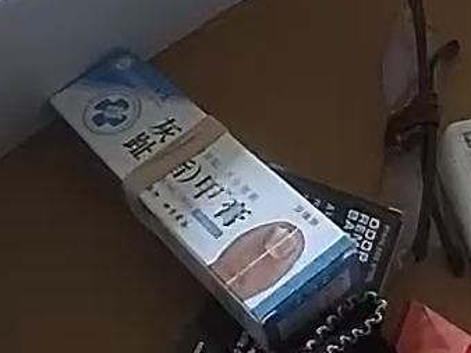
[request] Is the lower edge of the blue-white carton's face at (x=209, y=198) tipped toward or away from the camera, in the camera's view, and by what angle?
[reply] 38° toward
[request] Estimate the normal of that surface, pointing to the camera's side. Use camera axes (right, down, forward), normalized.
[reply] [-0.19, -0.62, -0.76]
